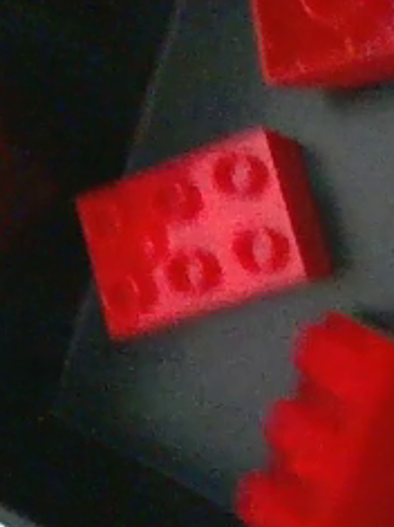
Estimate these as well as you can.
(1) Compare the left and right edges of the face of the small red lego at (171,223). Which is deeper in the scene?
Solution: the left edge
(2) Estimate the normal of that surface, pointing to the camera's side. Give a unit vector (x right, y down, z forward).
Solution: x=-0.40, y=0.04, z=-0.92
